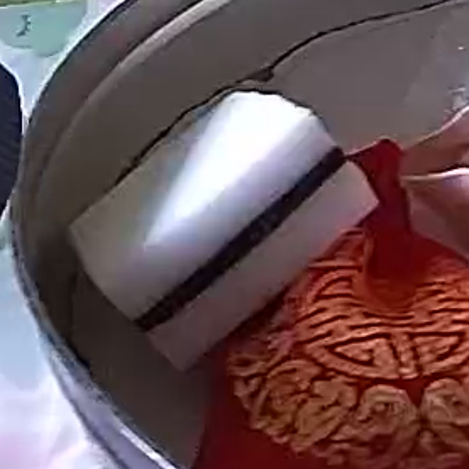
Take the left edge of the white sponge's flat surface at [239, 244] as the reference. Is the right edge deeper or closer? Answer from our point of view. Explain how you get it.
Normal (right, down, forward): (0.26, 0.12, -0.96)
Result: deeper
